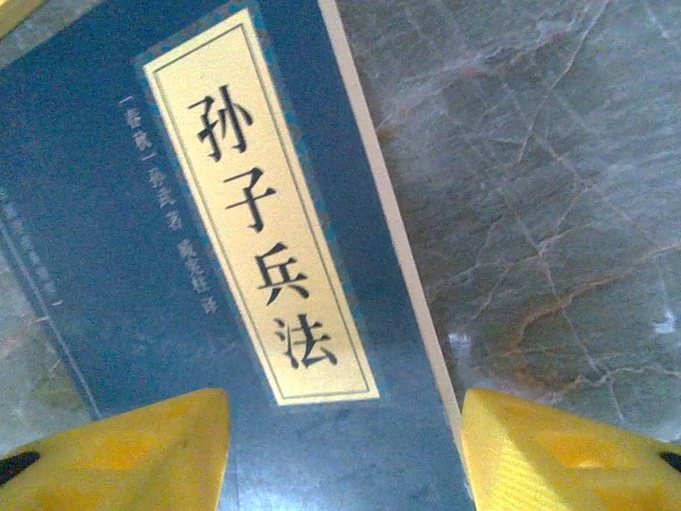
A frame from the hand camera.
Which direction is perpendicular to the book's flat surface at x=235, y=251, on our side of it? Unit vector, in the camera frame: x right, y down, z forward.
x=-0.34, y=0.32, z=-0.89
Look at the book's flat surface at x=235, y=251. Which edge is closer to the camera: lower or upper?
The upper edge.
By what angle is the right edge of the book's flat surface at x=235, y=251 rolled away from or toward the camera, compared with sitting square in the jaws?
Toward the camera by 19 deg.
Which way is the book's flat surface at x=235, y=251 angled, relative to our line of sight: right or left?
Left.
